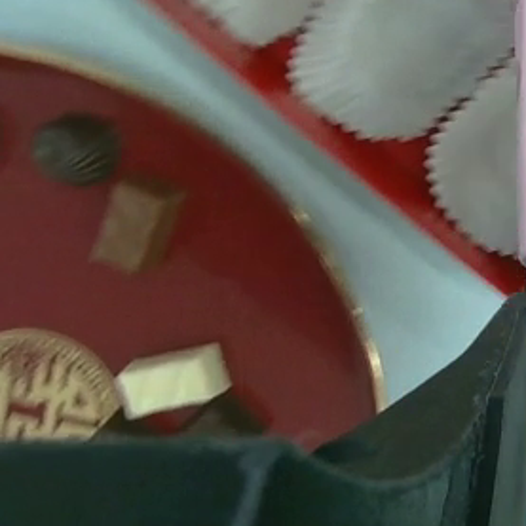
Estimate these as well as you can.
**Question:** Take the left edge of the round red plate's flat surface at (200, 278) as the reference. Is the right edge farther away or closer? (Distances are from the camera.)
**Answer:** Closer

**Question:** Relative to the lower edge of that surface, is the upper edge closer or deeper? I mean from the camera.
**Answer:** Closer

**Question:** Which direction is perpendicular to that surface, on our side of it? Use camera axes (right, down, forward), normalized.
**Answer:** (-0.36, 0.24, -0.90)

